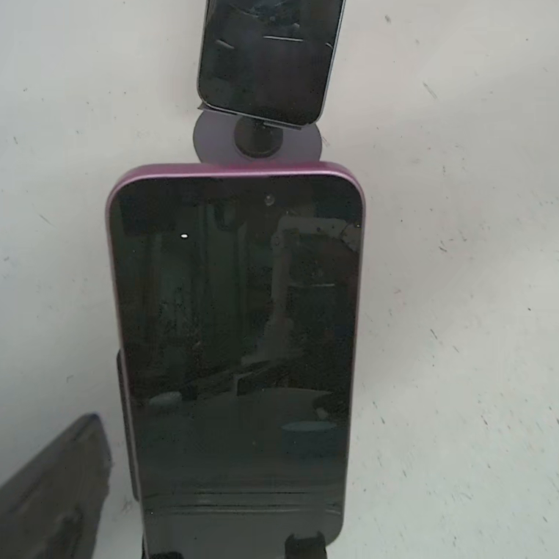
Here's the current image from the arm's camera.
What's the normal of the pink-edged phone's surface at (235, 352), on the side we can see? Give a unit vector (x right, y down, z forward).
x=0.05, y=0.57, z=-0.82

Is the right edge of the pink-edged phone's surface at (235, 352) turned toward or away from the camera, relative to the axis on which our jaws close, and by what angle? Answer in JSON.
{"direction": "away", "degrees": 7}

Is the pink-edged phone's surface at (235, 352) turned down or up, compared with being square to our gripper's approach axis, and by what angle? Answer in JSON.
{"direction": "up", "degrees": 4}

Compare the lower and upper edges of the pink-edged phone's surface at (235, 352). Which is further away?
lower

